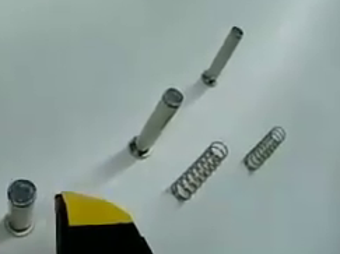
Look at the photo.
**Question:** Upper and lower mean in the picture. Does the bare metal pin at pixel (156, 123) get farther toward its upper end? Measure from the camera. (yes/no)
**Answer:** No.

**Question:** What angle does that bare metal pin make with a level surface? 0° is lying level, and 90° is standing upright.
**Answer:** 90°.

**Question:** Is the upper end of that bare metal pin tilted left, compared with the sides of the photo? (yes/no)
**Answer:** No.

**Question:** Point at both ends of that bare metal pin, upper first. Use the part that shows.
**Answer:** (177, 89) and (134, 156)

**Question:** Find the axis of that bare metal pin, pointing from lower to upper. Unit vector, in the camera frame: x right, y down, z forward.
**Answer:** x=0.39, y=-0.53, z=-0.75

